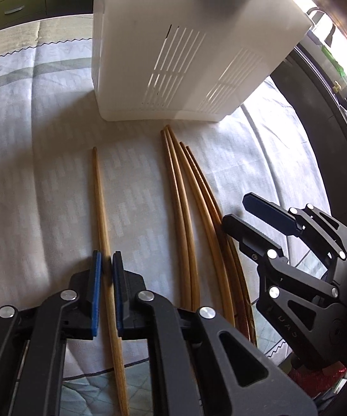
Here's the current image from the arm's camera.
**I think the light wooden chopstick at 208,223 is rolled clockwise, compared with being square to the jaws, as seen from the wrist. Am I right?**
No

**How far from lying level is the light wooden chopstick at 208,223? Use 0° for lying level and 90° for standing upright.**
0 deg

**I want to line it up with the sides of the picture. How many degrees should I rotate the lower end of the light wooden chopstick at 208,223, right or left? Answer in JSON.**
{"turn": "left", "degrees": 17}

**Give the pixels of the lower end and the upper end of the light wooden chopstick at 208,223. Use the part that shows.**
230,326 and 167,125

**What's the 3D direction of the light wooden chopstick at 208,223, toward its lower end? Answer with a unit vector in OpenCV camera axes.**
[0.33, 0.94, -0.09]

